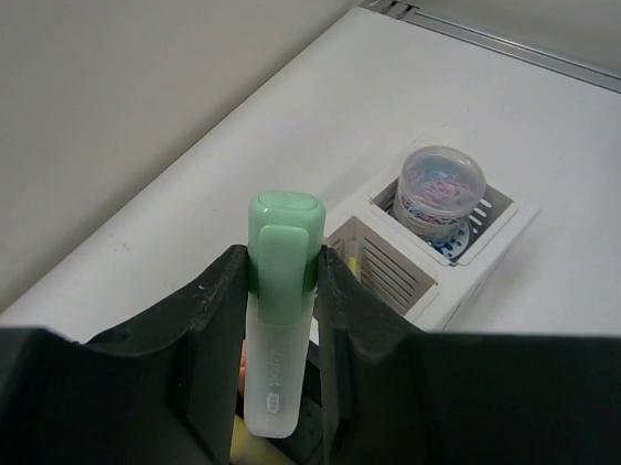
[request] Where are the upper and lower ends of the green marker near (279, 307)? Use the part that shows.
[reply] (291, 192) and (266, 437)
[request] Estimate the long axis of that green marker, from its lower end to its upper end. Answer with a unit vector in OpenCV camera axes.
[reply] x=0.11, y=-0.84, z=-0.53
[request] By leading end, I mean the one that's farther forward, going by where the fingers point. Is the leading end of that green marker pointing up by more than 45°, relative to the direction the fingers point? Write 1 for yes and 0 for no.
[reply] 1
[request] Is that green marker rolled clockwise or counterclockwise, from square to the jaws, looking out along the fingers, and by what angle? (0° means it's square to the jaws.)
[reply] 6° clockwise
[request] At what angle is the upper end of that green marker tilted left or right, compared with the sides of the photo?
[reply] 6° right
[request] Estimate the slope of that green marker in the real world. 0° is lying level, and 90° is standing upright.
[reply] 63°
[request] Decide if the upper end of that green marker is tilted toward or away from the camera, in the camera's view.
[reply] toward
